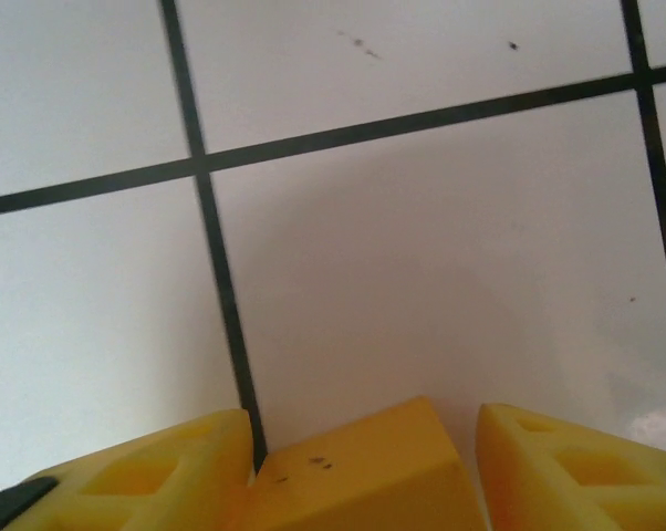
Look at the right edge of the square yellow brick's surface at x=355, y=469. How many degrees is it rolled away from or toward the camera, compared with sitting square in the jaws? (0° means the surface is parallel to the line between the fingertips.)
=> toward by 19 deg
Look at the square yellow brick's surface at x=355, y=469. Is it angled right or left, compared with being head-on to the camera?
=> left
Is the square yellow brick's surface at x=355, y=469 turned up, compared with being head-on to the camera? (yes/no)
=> yes
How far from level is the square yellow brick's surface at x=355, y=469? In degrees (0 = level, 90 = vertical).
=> 90 deg
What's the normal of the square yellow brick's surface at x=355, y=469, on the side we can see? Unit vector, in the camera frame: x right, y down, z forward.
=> (-0.35, -0.94, -0.01)
